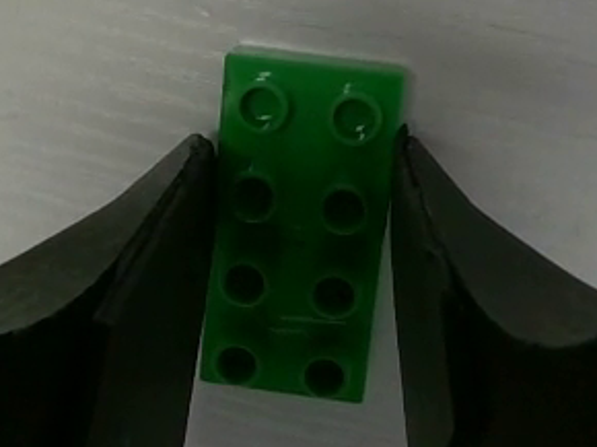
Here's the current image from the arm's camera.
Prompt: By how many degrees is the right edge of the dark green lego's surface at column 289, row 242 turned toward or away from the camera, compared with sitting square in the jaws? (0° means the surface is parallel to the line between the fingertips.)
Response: toward the camera by 2 deg

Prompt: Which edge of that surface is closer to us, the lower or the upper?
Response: the upper edge

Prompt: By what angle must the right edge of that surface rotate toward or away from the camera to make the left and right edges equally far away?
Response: turn it away from the camera by 6 deg

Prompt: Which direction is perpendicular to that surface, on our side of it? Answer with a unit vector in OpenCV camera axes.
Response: x=-0.08, y=0.37, z=-0.92

